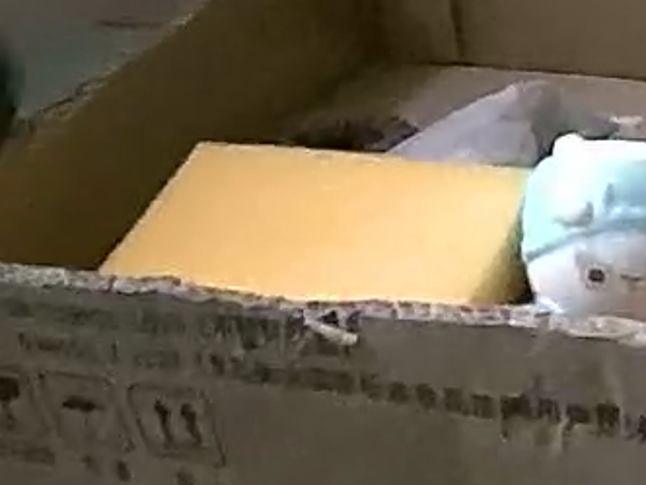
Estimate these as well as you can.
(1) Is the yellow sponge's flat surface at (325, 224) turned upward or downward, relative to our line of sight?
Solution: Up
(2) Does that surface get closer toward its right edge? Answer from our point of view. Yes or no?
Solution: Yes
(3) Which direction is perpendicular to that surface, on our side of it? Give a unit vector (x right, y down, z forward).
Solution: [-0.23, -0.75, -0.63]
